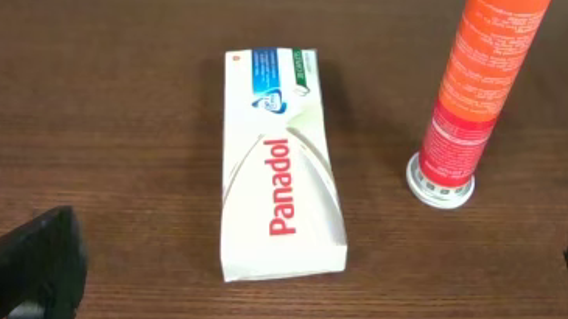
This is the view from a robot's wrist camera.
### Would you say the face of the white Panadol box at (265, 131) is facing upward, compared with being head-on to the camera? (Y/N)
Y

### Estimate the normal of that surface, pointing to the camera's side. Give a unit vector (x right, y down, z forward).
[-0.05, -0.60, -0.80]

